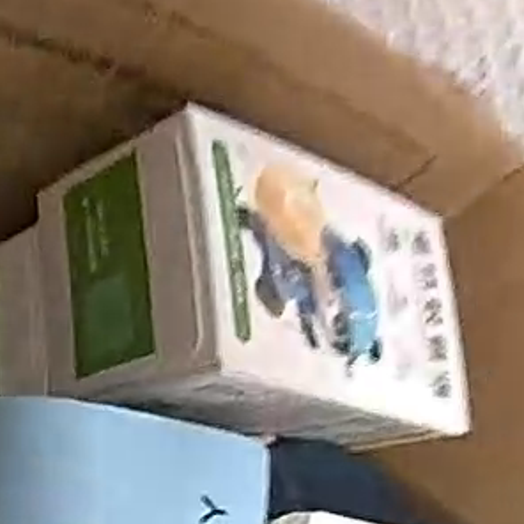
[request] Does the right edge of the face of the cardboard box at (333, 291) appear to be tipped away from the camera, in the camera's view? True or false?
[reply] true
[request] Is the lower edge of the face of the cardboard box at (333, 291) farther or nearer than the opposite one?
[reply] nearer
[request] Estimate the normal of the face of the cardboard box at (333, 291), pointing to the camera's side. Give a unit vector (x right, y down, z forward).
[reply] [0.74, -0.26, -0.61]
